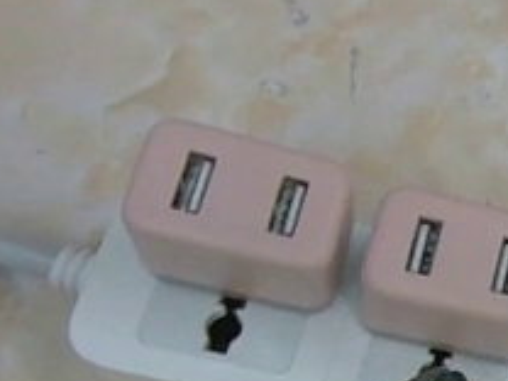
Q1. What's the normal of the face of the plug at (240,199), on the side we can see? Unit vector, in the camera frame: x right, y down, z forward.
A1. (-0.08, -0.26, -0.96)

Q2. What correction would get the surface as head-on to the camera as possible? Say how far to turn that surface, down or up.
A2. turn it down by 14°

